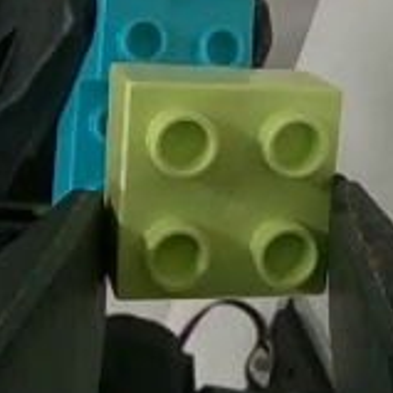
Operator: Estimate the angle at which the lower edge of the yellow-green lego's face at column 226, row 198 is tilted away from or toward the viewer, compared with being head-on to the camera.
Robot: 9° away from the viewer.
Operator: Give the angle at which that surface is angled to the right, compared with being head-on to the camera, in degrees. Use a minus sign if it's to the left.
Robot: 8
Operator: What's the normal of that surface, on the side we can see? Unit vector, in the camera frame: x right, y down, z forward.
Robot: x=0.10, y=0.16, z=-0.98
